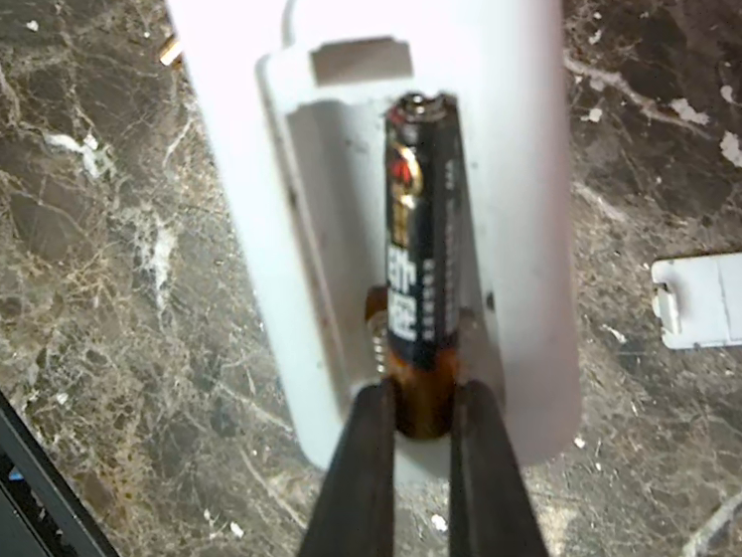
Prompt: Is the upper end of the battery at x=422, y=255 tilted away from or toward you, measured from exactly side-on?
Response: Toward.

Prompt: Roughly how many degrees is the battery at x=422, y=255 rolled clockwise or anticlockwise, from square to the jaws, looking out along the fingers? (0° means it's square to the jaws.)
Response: 0°.

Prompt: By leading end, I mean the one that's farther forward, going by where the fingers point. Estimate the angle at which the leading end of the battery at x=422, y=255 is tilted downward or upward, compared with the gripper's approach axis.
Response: 71° up.

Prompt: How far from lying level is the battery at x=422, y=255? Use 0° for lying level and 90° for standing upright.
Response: 11°.

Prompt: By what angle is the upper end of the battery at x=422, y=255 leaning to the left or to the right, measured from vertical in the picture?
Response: 0°.

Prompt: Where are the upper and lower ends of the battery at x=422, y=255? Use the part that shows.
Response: x=421, y=93 and x=423, y=439

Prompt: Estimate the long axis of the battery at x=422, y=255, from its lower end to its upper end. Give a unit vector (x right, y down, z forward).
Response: x=-0.02, y=-0.90, z=-0.44

